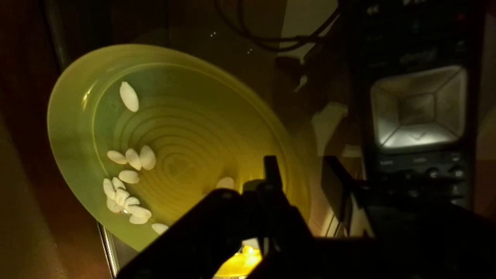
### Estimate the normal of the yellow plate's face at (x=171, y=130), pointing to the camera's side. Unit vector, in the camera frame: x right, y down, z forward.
[-0.22, 0.48, -0.85]

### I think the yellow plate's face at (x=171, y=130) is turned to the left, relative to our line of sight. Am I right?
yes

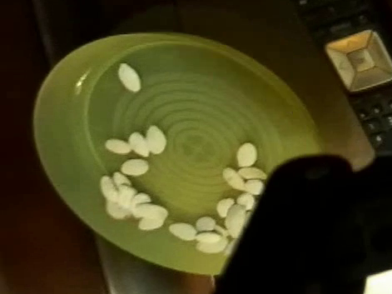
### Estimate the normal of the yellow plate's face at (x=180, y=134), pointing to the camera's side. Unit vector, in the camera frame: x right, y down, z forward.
[-0.45, 0.55, -0.70]

